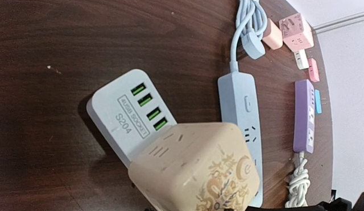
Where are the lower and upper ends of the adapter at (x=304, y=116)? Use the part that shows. (x=302, y=152) and (x=304, y=79)
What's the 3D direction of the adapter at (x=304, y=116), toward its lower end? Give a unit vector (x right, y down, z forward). [-0.21, 0.94, -0.28]
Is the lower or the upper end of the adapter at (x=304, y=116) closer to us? The lower end
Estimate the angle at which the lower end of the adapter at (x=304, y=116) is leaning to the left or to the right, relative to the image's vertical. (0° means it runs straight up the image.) 2 deg to the left
